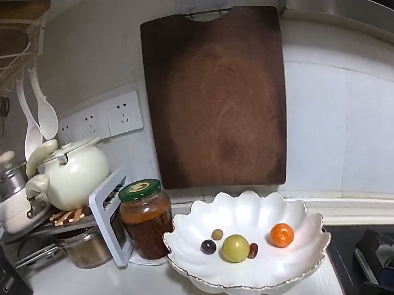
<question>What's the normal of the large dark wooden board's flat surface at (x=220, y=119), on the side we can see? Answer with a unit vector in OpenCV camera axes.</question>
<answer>(-0.18, 0.21, -0.96)</answer>
